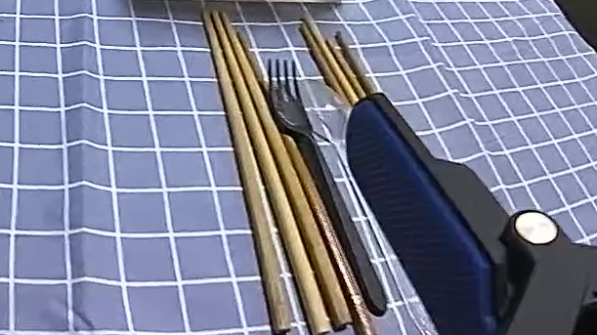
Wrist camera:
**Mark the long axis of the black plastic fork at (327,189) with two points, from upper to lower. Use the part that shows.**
(267,63) and (383,314)

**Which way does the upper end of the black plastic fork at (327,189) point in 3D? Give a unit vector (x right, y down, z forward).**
[-0.38, -0.81, 0.46]

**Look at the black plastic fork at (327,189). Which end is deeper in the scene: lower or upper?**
Upper

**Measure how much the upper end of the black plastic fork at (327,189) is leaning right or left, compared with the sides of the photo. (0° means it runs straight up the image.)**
25° left

